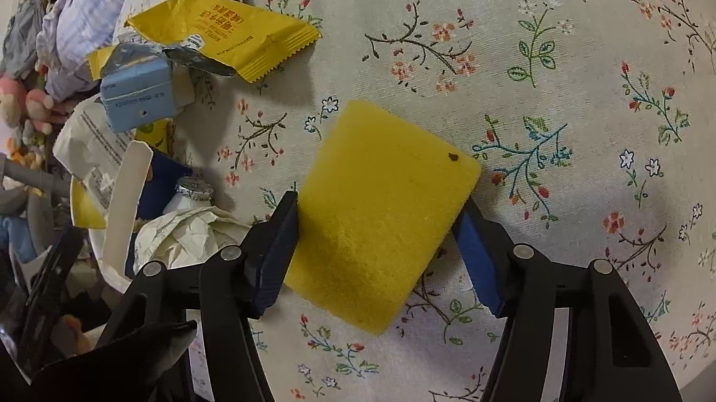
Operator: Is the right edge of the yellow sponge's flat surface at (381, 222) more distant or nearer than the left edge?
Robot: Nearer.
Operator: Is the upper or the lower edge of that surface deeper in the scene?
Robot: The lower edge.
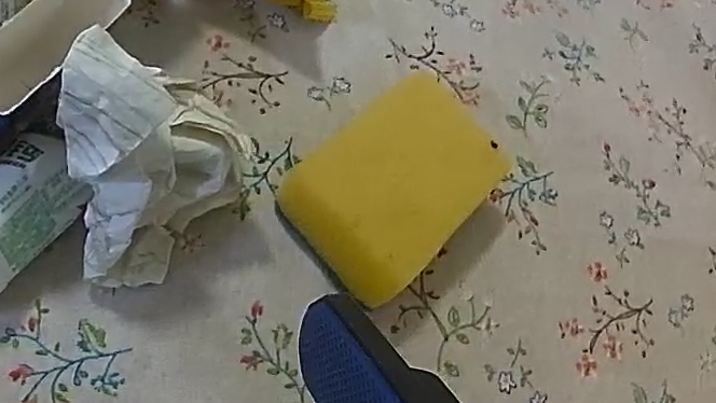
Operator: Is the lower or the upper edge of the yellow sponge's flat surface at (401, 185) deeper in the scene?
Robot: The upper edge.
